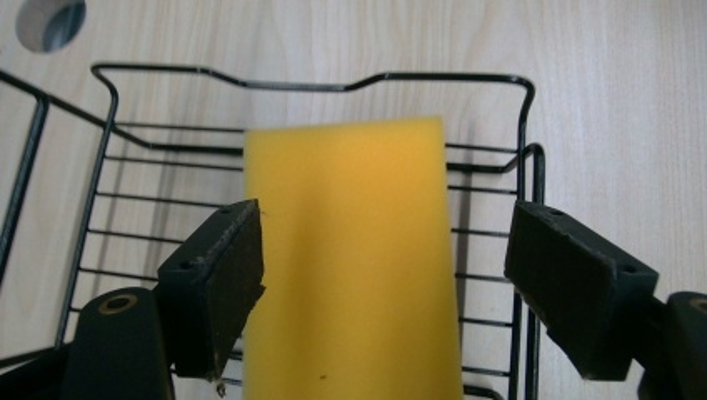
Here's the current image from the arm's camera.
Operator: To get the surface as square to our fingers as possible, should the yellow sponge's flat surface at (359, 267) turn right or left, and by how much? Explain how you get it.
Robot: Normal (right, down, forward): x=-0.10, y=-0.14, z=-0.98
Fingers: x=0.00, y=-0.30, z=0.95
Result: Turn it right by 6 deg
